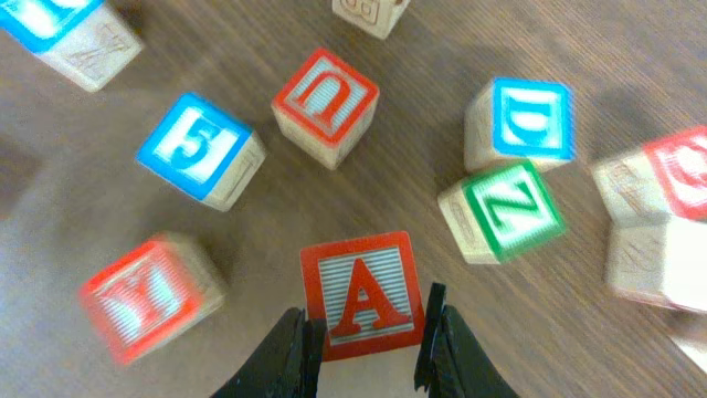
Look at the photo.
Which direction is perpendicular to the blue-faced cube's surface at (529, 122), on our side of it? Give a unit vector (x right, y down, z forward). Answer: (0.04, -0.14, -0.99)
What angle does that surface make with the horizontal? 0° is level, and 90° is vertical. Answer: 1 degree
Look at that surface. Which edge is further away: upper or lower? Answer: Upper
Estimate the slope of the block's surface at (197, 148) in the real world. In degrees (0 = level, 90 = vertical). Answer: 0 degrees
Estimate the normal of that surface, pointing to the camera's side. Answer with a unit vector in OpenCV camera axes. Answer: (0.06, -0.16, -0.99)
